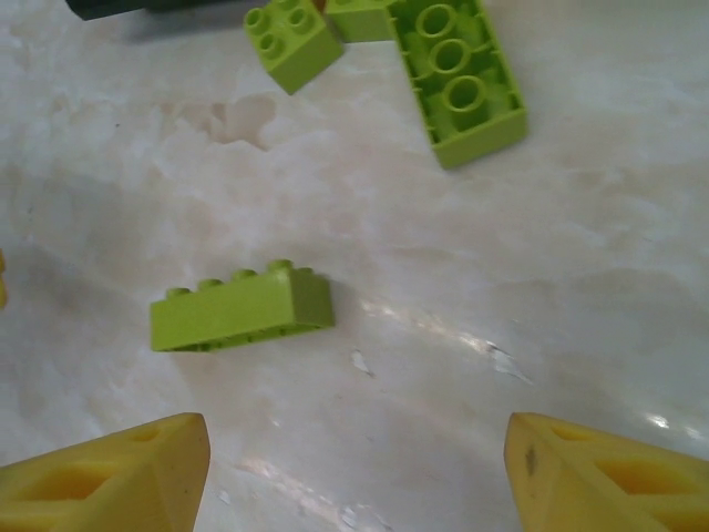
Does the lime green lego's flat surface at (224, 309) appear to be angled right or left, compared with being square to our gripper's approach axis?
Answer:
left
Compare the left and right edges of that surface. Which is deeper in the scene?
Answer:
left
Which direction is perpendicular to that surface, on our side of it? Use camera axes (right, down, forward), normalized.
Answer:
(-0.39, -0.19, -0.90)
